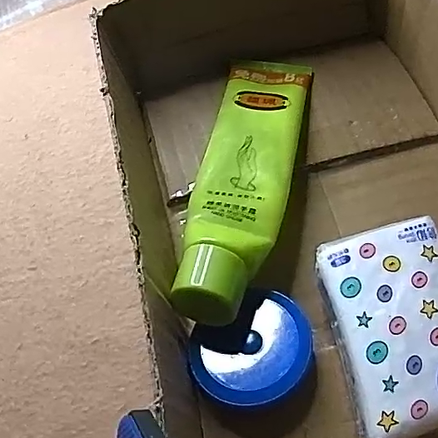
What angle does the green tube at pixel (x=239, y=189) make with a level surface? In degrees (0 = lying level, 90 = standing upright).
13°
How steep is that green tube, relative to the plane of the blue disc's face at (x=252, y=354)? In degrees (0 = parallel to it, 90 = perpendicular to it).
9°
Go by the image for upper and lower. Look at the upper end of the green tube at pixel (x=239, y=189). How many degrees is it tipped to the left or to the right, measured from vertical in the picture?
16° right
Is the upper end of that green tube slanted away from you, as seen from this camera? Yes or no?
yes
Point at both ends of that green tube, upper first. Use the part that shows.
(x=272, y=55) and (x=196, y=321)
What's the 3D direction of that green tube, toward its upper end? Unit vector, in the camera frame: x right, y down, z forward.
x=0.25, y=-0.73, z=0.64
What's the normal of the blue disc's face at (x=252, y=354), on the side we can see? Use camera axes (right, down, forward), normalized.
x=-0.13, y=-0.55, z=-0.82
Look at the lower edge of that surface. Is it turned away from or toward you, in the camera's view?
toward
